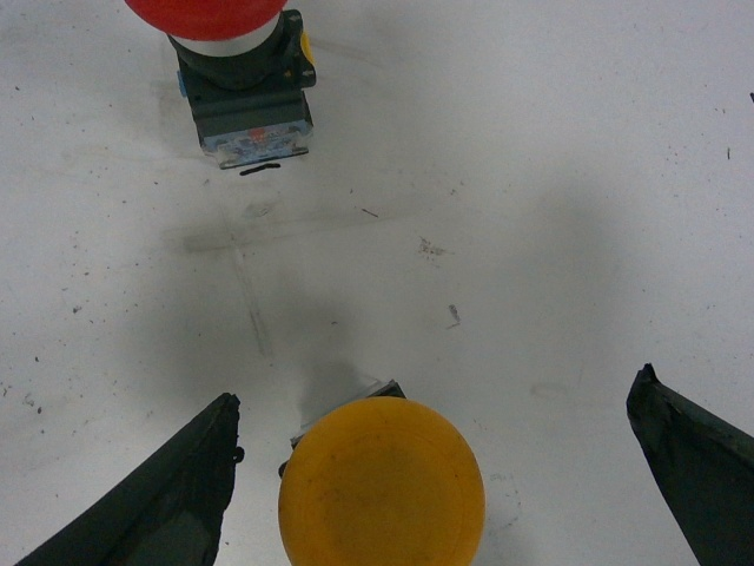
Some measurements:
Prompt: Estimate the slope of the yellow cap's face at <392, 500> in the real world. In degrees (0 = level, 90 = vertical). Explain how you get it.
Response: Normal (right, down, forward): [0.09, -0.28, -0.96]
Up: [0.11, -0.16, -0.98]
Result: 7 degrees.

